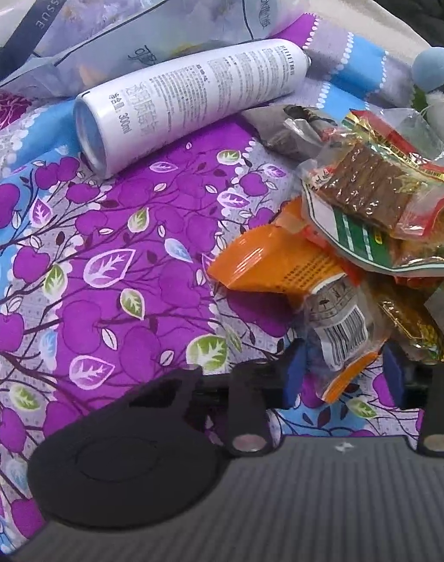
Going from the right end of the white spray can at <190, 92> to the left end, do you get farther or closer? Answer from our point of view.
Closer
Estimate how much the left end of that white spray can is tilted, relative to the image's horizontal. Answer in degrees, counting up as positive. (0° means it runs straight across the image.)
-21
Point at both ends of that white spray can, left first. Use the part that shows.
<81, 146> and <308, 57>
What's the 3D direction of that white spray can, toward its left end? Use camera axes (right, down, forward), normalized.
(-0.67, 0.63, -0.39)
